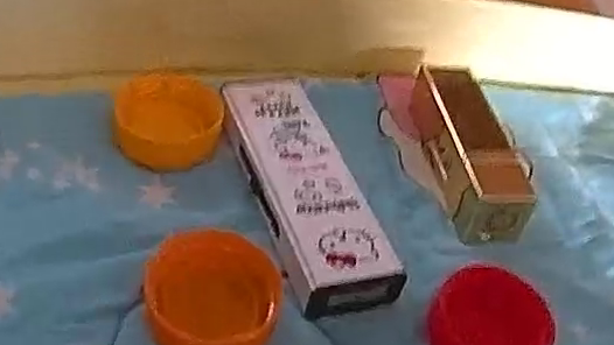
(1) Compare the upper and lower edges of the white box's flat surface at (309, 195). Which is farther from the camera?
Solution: Upper.
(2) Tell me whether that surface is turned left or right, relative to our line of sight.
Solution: Right.
